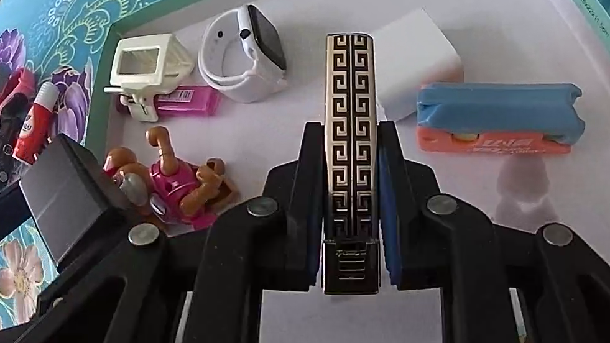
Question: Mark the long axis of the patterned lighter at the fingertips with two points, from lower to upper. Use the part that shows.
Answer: (350, 294) and (351, 33)

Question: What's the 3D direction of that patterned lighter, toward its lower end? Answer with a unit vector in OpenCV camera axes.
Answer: [-0.03, 1.00, -0.03]

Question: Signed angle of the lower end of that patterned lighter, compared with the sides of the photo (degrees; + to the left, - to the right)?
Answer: 0

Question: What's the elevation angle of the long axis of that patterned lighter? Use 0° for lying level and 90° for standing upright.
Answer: 13°

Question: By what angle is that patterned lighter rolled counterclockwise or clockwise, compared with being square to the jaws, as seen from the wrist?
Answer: 0°

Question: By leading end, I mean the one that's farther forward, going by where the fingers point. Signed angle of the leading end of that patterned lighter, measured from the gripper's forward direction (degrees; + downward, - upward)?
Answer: -53

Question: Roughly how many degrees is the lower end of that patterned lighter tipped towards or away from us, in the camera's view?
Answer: 3° towards us

